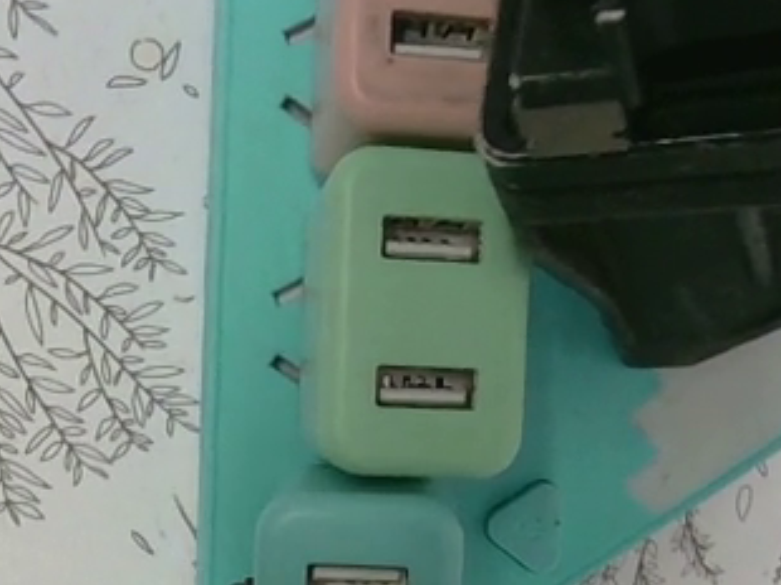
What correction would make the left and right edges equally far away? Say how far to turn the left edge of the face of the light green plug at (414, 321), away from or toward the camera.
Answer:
turn it away from the camera by 6 degrees
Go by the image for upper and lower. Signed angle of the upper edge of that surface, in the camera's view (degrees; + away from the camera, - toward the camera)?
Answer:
2
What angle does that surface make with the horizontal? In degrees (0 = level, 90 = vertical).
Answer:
14 degrees
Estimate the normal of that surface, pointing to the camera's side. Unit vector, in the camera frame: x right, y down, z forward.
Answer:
[0.08, -0.06, -0.99]
